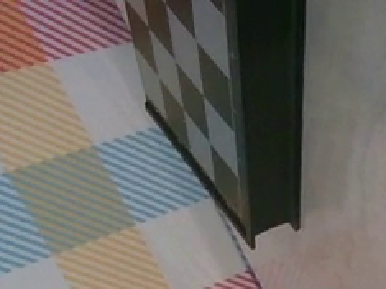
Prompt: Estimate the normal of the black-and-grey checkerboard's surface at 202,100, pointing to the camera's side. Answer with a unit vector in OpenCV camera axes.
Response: x=-0.90, y=0.33, z=-0.28

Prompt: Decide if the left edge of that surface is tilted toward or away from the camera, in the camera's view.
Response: away

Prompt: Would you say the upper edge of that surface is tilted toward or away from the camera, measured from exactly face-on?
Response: toward

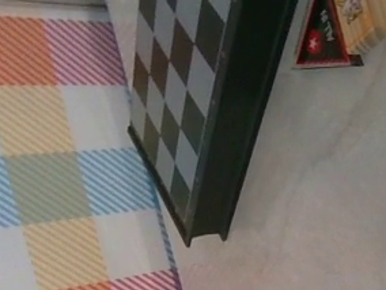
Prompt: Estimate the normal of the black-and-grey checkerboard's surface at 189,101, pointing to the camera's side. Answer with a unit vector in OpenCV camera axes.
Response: x=-0.92, y=0.08, z=-0.39

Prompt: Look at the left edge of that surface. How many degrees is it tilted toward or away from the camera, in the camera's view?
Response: away by 67 deg

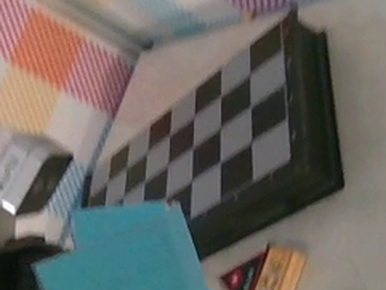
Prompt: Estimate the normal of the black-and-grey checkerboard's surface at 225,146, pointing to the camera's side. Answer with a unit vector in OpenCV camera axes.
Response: x=-0.76, y=-0.42, z=-0.50

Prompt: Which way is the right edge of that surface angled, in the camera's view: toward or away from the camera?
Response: toward

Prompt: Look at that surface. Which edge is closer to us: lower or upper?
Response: lower

